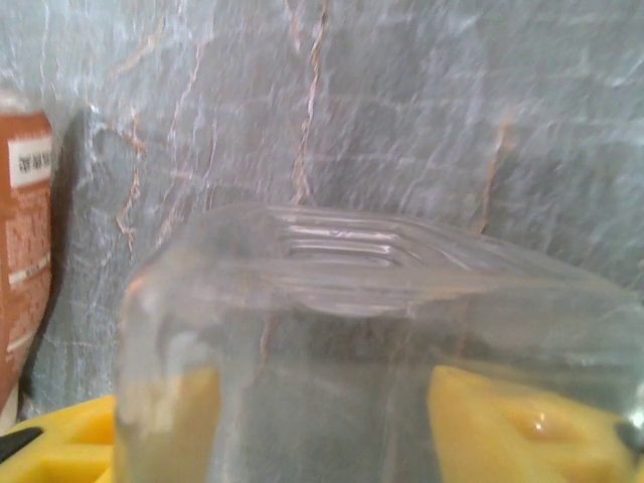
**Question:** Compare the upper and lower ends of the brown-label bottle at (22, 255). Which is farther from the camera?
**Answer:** Lower.

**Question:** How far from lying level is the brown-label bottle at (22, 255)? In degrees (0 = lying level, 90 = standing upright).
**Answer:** 6 deg.

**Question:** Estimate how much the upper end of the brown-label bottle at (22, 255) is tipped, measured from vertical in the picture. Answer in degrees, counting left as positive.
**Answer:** -2

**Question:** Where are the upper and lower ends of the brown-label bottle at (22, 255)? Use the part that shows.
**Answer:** (27, 110) and (16, 405)

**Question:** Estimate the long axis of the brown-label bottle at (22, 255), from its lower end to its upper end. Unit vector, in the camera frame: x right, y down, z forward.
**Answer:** x=0.30, y=-0.88, z=-0.36

